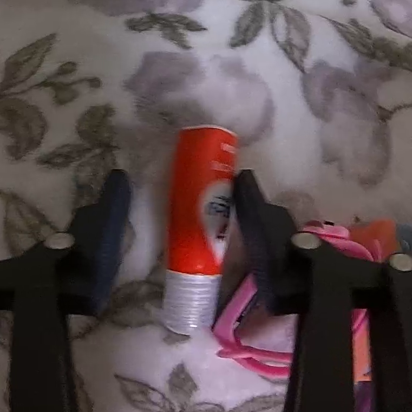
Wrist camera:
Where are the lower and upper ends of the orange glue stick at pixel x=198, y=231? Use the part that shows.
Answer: x=185, y=334 and x=208, y=125
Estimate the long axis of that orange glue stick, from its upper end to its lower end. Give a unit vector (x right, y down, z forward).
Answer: x=-0.09, y=1.00, z=0.02
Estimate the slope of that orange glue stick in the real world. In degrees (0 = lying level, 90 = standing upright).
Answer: 6°
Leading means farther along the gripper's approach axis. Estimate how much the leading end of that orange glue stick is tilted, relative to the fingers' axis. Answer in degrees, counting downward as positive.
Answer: -57
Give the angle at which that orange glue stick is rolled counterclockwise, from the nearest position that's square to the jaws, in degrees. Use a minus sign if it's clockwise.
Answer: -7
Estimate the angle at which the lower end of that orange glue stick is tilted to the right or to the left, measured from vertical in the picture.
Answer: 6° left
